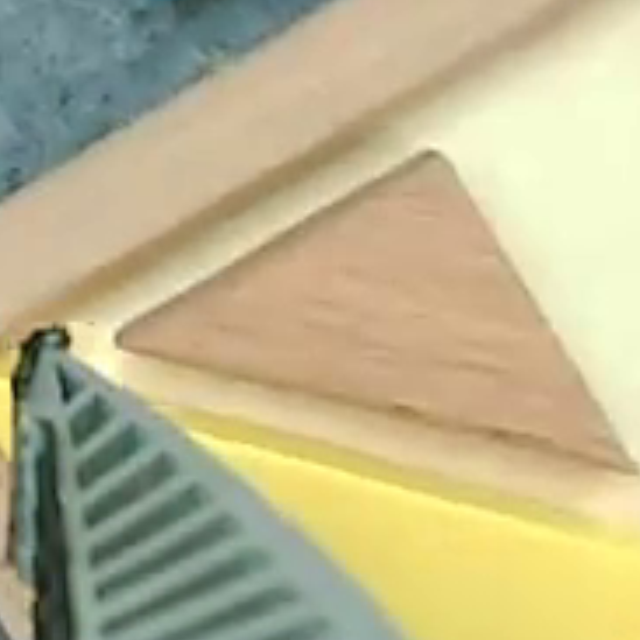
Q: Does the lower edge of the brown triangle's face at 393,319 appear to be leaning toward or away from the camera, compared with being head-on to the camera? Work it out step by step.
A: Normal (right, down, forward): x=0.10, y=0.22, z=-0.97
Result: Away
